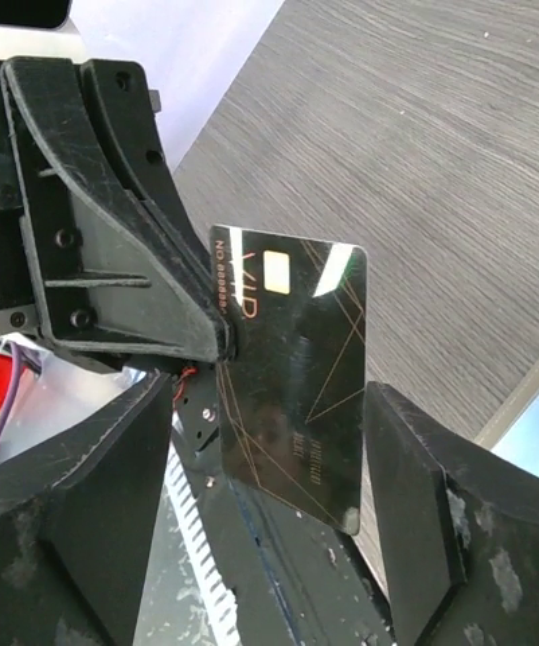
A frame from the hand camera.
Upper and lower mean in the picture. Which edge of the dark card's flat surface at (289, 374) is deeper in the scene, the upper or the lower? lower
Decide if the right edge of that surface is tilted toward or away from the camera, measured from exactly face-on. toward
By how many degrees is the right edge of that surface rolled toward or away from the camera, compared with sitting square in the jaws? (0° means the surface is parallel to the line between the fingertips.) 40° toward
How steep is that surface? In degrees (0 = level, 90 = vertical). 33°
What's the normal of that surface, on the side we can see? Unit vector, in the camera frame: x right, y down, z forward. x=-0.64, y=0.25, z=-0.72
